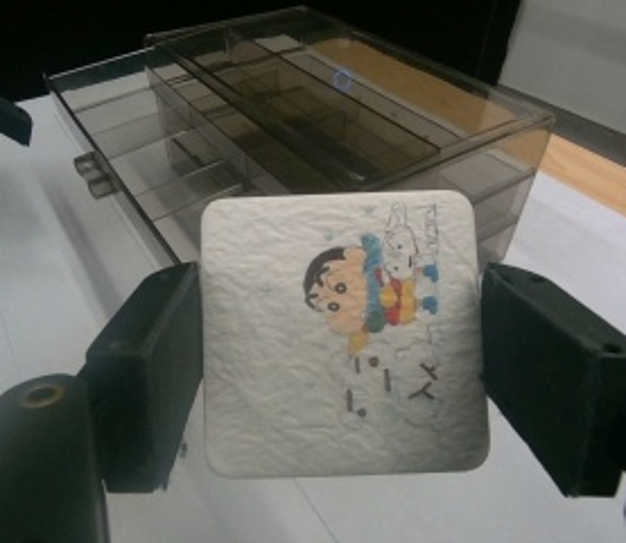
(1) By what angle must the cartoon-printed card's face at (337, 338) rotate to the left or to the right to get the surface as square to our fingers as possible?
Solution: turn it right by 4 degrees
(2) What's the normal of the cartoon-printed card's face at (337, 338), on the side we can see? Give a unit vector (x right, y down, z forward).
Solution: [-0.02, -0.12, -0.99]
